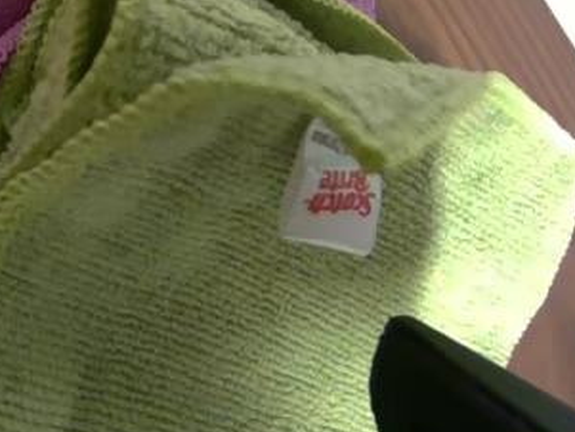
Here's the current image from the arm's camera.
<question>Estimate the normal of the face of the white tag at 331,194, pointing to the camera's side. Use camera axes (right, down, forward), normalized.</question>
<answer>(0.50, 0.42, -0.76)</answer>
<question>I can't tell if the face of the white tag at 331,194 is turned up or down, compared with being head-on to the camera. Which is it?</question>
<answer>Down</answer>
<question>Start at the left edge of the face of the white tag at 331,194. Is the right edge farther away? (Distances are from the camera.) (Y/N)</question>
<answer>Y</answer>
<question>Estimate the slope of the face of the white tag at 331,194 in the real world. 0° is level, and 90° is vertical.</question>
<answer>22 deg</answer>
